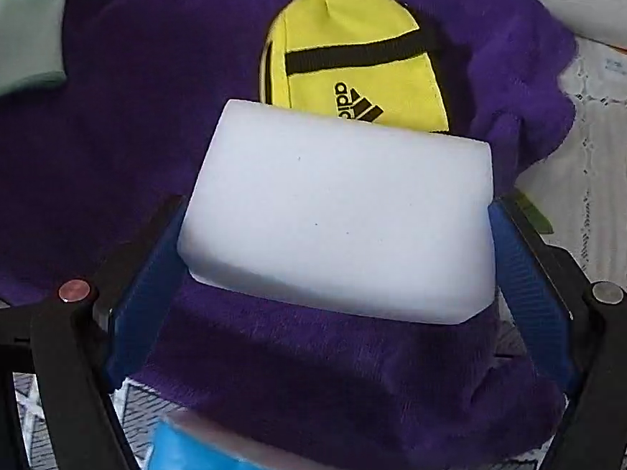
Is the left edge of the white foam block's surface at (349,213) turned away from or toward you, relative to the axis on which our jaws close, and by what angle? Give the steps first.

Normal (right, down, forward): x=0.02, y=-0.31, z=-0.95
Line between the fingertips: x=1.00, y=0.01, z=-0.06
Result: 4 degrees toward

